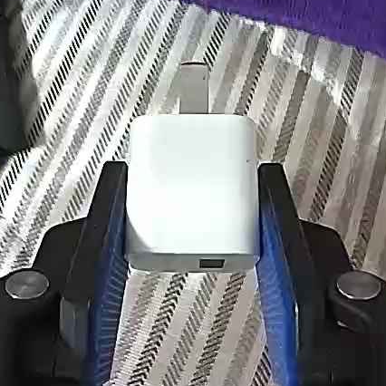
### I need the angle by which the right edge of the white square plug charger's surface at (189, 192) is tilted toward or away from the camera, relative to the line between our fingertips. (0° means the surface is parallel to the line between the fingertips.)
Toward by 1 deg

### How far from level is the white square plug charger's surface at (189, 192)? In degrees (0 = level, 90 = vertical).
5 deg

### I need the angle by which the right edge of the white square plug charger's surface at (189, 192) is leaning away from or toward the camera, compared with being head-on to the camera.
Toward by 1 deg

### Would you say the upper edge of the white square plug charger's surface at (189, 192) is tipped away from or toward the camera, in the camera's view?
Away

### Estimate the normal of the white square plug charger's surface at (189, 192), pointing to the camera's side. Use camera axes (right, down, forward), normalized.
x=-0.01, y=-0.28, z=-0.96

